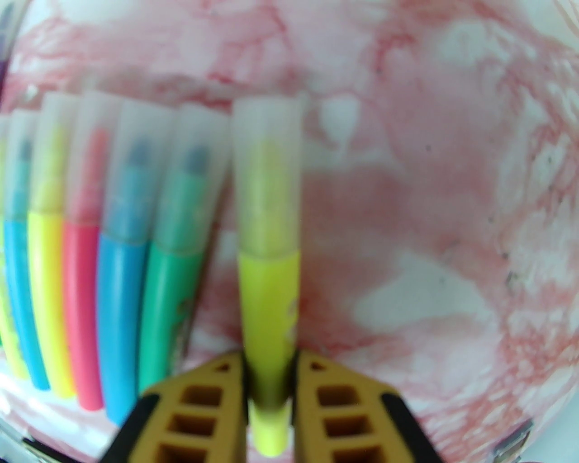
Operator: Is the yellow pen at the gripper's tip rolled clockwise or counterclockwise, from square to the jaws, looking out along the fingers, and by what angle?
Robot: clockwise by 1°
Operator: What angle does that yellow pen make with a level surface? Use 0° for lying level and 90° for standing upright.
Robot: 1°
